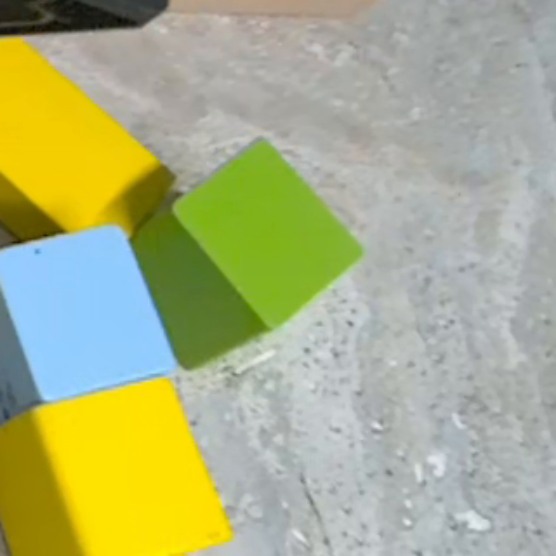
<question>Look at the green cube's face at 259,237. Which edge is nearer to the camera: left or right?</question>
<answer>left</answer>
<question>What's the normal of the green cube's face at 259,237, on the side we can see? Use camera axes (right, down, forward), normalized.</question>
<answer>(0.53, -0.34, -0.78)</answer>
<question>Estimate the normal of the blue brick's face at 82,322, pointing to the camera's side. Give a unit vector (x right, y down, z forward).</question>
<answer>(0.54, -0.33, -0.78)</answer>
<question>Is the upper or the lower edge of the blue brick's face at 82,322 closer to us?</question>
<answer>lower</answer>
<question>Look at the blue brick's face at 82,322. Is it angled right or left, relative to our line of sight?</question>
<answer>right</answer>
